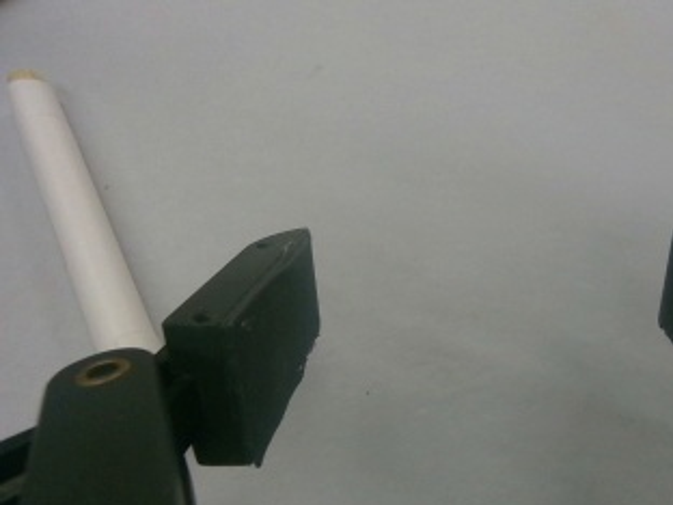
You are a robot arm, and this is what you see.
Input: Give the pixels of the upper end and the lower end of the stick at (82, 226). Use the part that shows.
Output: (21, 72) and (133, 358)
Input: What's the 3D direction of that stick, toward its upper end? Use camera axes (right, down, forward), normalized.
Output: (-0.47, -0.69, 0.56)
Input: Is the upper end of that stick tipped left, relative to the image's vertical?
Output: yes
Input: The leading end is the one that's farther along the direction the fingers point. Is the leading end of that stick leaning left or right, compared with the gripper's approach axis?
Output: left
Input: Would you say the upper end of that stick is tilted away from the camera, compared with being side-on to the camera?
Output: yes
